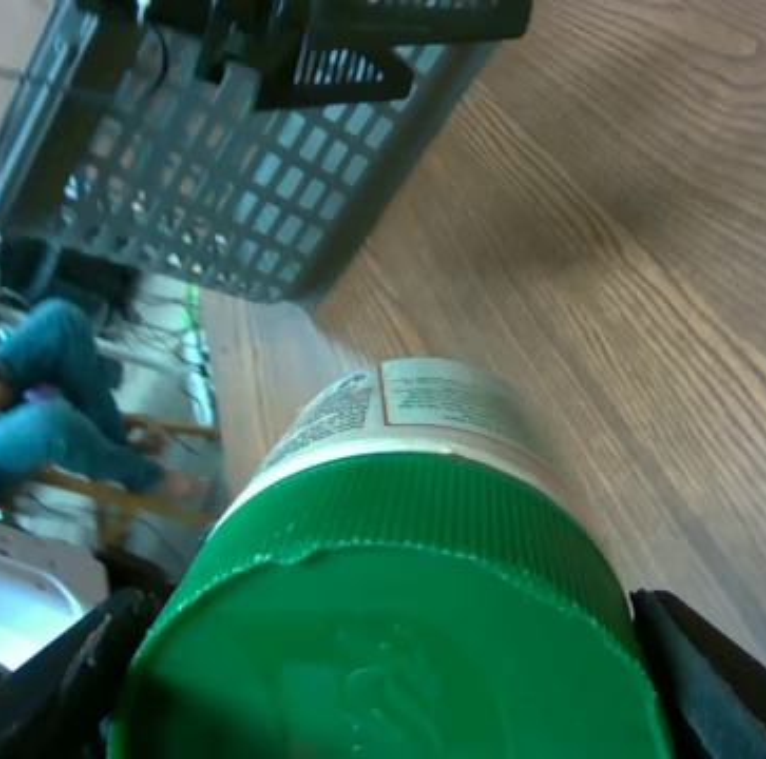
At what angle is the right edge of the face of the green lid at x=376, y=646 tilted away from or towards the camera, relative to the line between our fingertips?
1° towards
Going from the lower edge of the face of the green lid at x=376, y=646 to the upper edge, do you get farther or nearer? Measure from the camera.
nearer
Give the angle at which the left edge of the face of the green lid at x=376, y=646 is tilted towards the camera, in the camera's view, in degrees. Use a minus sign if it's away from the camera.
-5
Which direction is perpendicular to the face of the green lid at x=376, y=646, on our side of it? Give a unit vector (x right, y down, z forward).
[-0.06, 0.24, -0.97]
